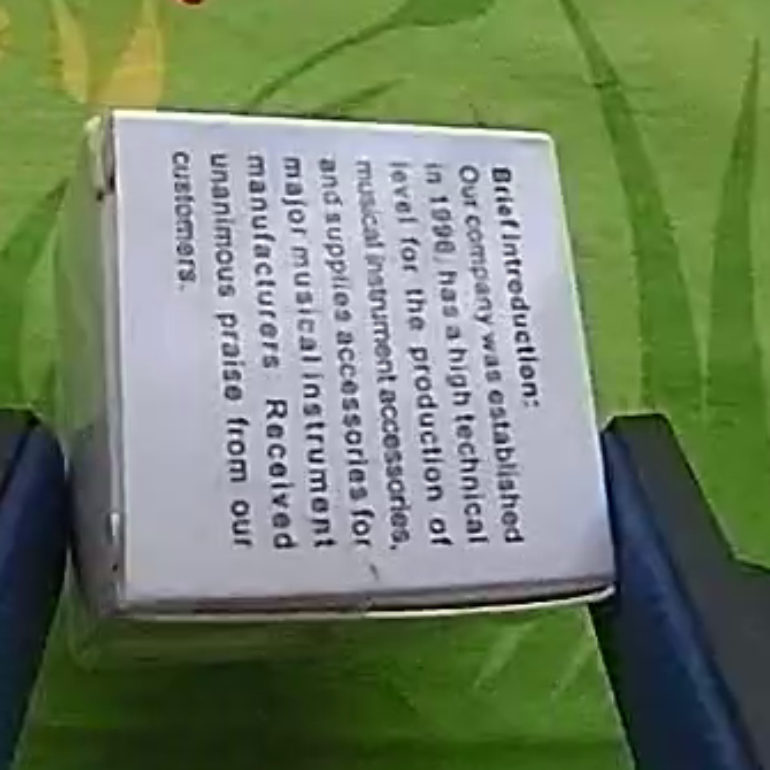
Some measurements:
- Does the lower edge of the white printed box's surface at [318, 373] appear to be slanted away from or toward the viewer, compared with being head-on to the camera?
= Toward the viewer
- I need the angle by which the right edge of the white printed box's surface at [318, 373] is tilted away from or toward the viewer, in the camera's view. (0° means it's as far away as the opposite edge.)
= 16° away from the viewer
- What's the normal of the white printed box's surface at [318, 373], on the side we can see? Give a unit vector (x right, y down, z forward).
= [0.30, -0.28, -0.91]
